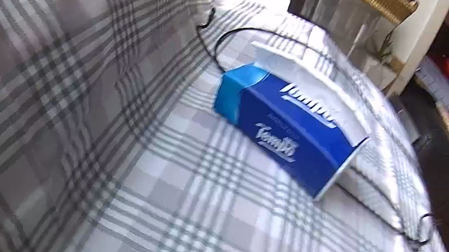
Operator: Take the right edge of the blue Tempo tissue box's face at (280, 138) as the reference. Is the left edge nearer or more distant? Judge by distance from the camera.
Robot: More distant.
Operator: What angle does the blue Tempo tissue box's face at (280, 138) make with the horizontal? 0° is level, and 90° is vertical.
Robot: 89°.
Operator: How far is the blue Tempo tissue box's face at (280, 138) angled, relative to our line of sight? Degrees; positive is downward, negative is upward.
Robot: 22
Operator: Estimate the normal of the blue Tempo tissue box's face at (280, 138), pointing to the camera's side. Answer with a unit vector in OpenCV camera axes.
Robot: x=-0.64, y=0.32, z=-0.70
